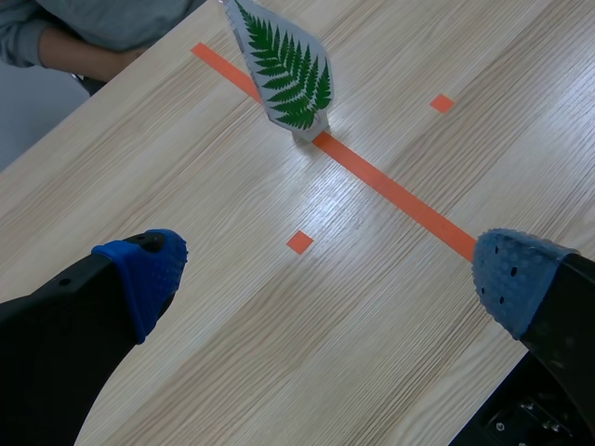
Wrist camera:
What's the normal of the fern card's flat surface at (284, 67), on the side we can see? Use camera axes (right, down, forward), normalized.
(0.44, 0.44, -0.78)
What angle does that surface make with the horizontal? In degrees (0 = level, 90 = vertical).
64°
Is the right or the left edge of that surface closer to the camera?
left
